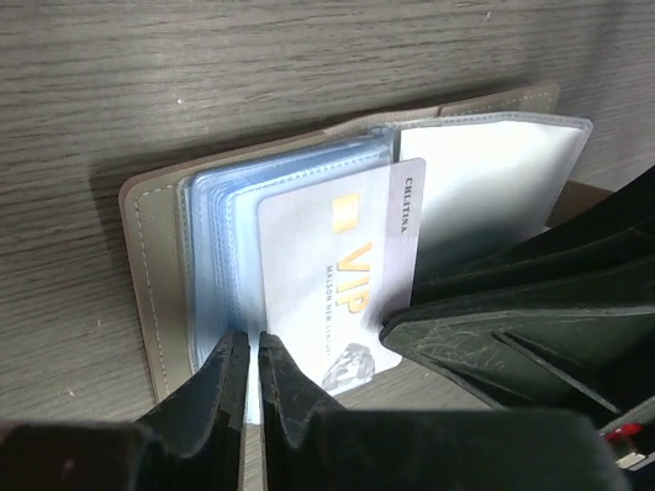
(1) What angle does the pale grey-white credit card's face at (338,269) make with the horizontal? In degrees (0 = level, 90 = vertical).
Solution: 5°.
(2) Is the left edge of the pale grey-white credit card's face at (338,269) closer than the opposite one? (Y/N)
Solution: Y
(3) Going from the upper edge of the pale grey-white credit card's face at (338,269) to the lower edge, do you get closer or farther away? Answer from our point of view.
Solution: Farther away.
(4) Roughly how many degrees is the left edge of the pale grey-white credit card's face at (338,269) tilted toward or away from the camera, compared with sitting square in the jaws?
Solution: 26° toward.
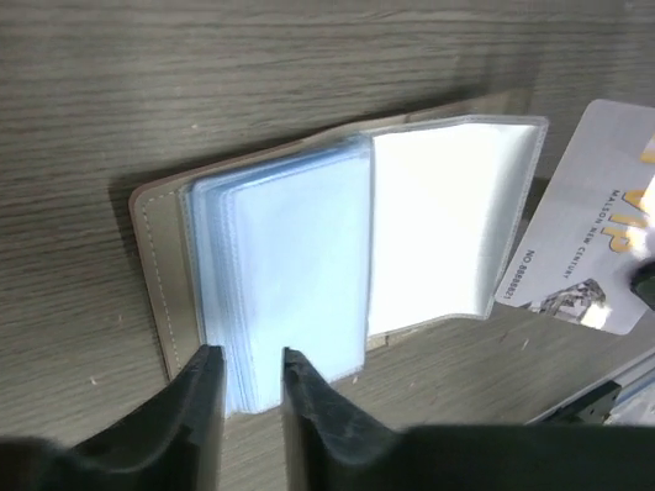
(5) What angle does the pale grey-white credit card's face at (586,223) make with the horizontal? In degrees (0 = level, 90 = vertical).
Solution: 54°.
